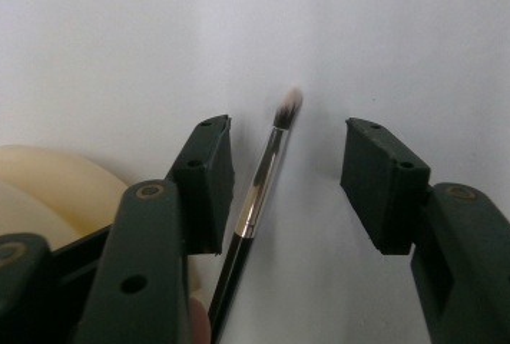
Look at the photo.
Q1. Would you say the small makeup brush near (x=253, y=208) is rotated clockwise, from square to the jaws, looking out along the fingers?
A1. Yes

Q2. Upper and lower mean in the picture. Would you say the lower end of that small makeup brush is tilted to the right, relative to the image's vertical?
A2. No

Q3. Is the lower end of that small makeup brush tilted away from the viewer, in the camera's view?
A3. Yes

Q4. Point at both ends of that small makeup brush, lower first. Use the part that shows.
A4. (x=207, y=341) and (x=295, y=88)

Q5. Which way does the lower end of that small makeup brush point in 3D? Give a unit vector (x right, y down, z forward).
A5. [-0.32, 0.93, 0.20]

